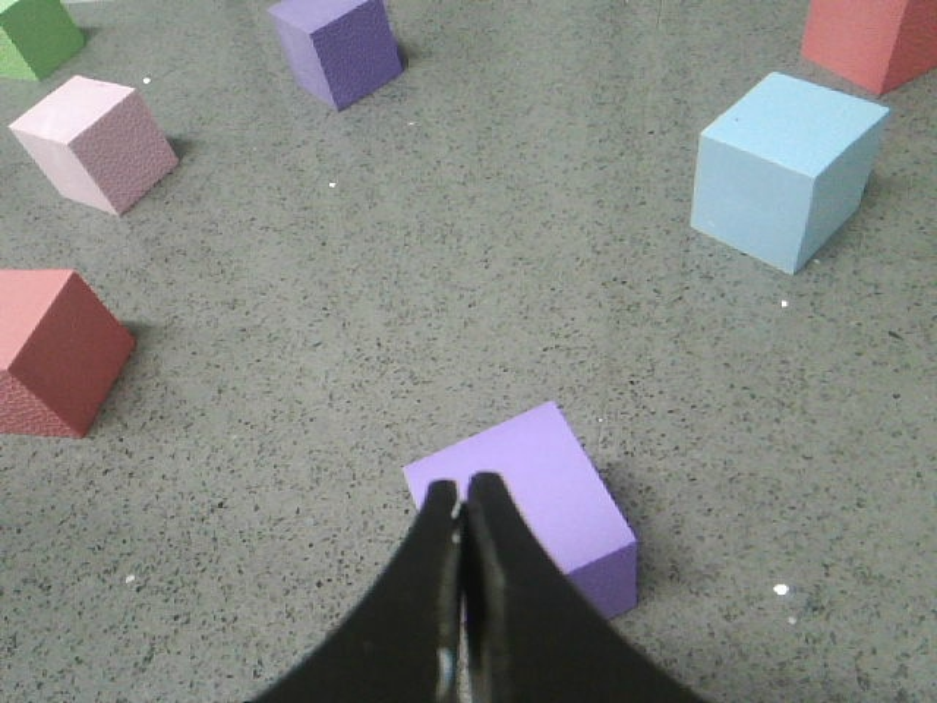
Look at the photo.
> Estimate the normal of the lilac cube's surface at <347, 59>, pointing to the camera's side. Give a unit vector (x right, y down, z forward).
(0.64, 0.53, -0.56)
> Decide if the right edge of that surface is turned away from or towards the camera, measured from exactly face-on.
away from the camera
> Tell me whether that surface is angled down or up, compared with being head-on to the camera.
down
